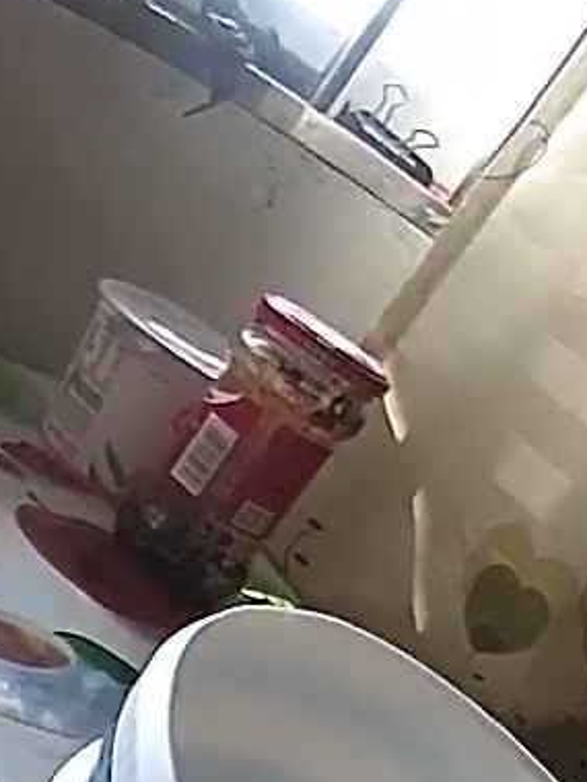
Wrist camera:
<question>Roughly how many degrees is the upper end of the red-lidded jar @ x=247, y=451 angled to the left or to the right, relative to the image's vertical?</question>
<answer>36 degrees to the right</answer>
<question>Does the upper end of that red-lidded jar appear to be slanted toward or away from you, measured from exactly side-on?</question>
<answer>Toward me</answer>
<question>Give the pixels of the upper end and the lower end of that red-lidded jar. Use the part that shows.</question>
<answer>x=336, y=327 and x=157, y=575</answer>
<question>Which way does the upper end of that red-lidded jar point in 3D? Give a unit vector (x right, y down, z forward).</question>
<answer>[0.58, -0.80, -0.14]</answer>
